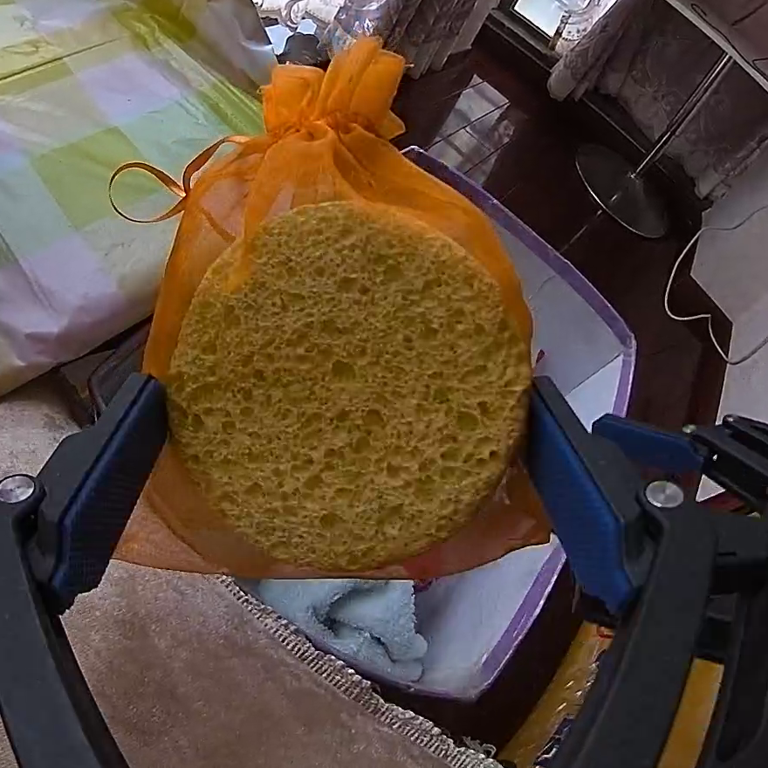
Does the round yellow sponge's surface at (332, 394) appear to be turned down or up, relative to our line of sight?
down
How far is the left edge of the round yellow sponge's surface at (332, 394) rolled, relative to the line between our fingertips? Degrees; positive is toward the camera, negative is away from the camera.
-4
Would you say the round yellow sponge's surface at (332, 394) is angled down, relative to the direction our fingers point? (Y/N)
N
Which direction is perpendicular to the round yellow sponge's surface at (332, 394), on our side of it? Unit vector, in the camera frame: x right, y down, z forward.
[0.04, 0.17, -0.98]
